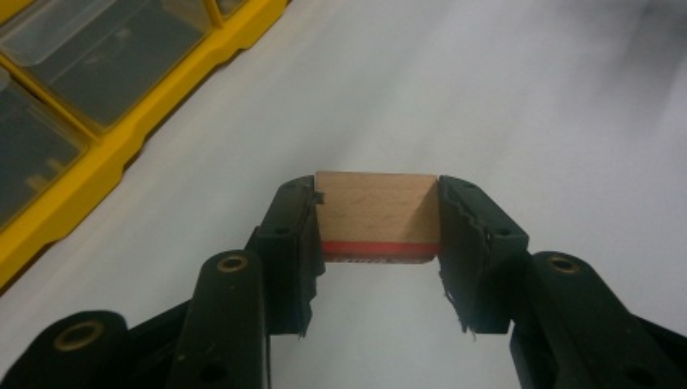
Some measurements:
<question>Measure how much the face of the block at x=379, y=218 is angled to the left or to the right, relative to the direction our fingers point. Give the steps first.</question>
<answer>Normal (right, down, forward): x=0.04, y=-0.32, z=-0.95
Fingers: x=0.00, y=-0.32, z=0.95
Result: to the right by 3 degrees</answer>
